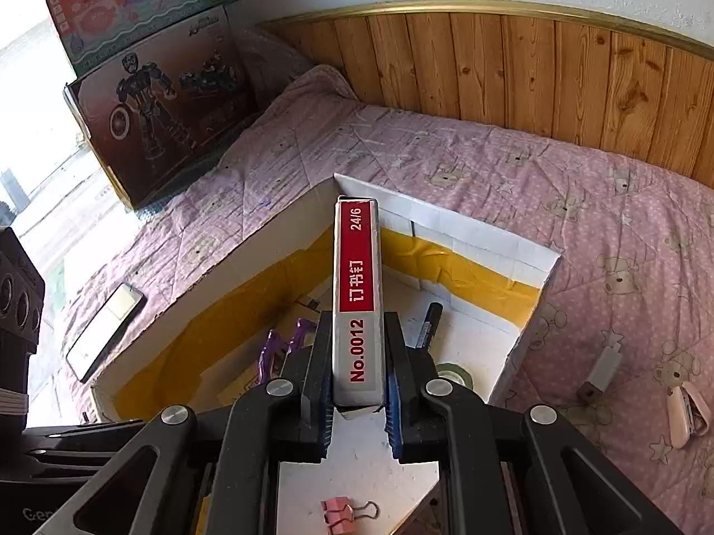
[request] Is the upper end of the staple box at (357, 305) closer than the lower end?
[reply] no
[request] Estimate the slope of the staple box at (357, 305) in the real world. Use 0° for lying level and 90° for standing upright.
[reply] 11 degrees
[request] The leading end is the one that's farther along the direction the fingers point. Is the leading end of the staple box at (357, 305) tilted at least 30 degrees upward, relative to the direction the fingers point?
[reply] yes
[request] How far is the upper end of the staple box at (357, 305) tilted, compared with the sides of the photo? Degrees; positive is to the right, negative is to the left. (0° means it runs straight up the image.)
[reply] 1
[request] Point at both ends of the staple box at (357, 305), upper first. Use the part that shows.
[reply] (359, 196) and (356, 413)
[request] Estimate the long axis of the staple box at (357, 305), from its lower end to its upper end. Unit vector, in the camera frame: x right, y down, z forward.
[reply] x=0.01, y=-0.86, z=0.50
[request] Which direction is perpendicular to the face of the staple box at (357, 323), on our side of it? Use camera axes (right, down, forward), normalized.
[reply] x=-0.10, y=-0.49, z=-0.87
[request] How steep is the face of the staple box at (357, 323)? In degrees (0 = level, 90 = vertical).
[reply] 13 degrees
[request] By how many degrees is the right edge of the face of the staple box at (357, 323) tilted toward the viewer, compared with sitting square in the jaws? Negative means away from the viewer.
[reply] 6
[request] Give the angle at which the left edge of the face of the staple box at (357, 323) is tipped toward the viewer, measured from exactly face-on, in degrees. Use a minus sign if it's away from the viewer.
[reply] -6
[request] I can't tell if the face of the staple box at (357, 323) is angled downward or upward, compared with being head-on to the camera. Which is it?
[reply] upward
